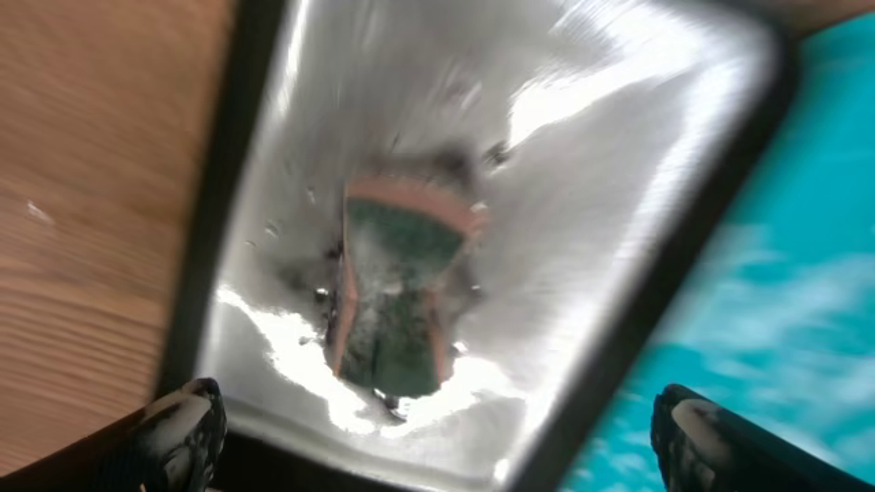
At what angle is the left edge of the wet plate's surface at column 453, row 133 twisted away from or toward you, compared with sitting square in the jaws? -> away from me by 2 degrees
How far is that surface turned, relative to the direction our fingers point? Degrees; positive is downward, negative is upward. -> -6
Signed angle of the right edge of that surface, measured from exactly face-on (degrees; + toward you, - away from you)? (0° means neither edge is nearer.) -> 1
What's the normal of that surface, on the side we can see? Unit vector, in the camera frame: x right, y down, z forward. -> x=-0.04, y=0.33, z=-0.94
